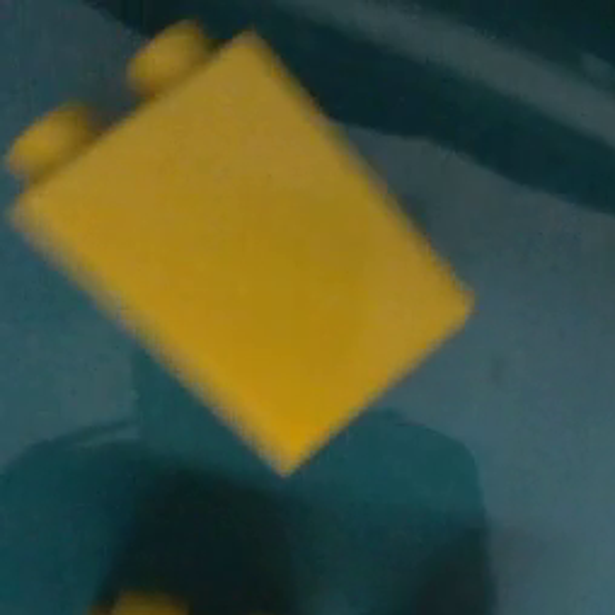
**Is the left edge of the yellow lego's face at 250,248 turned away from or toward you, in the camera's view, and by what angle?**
0 degrees

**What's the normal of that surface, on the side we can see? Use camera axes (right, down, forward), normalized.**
(0.05, 0.02, -1.00)

